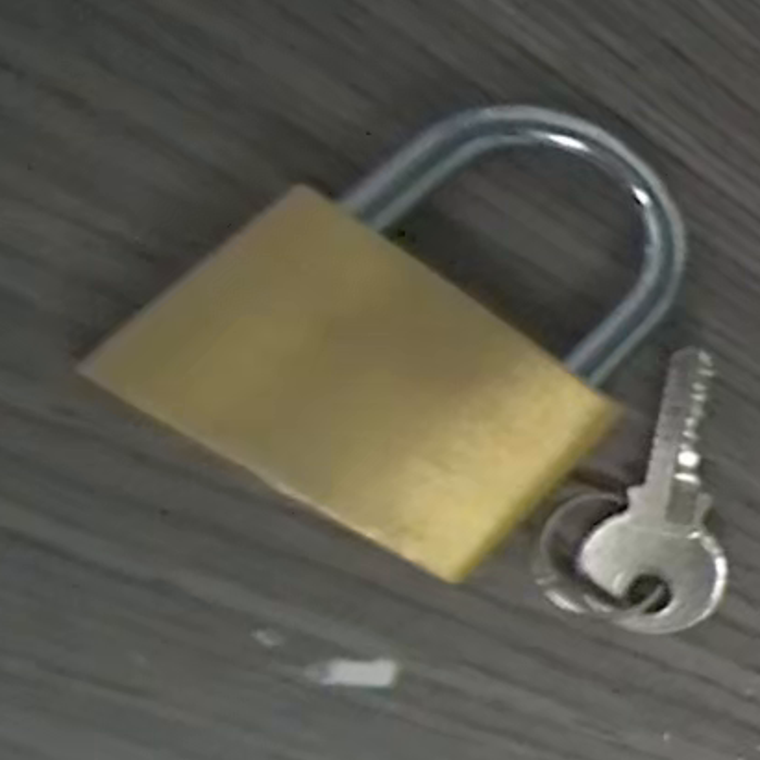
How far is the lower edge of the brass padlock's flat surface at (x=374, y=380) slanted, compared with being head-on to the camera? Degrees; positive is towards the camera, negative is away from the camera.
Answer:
-2
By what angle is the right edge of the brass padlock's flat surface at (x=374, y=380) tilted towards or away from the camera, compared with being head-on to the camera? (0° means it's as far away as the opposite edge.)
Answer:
4° away from the camera
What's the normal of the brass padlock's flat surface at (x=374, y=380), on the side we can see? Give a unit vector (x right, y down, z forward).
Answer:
x=0.07, y=0.03, z=-1.00
